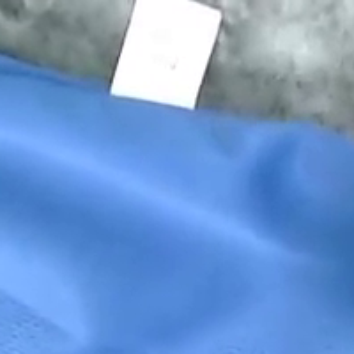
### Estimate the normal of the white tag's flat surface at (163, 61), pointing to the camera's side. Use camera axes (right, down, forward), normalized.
x=-0.08, y=0.23, z=-0.97

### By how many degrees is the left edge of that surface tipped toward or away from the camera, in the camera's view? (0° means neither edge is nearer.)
5 degrees away from the camera.

